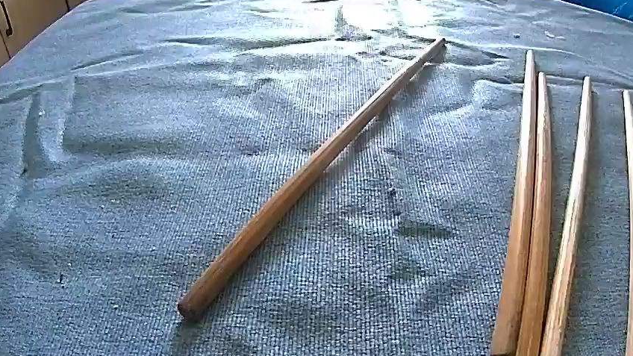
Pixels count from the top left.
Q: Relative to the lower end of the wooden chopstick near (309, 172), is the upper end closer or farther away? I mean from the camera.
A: Farther away
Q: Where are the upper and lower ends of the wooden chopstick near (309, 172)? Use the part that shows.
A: (443, 37) and (182, 316)
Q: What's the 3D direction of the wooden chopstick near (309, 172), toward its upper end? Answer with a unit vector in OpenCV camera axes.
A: [0.50, -0.56, 0.66]
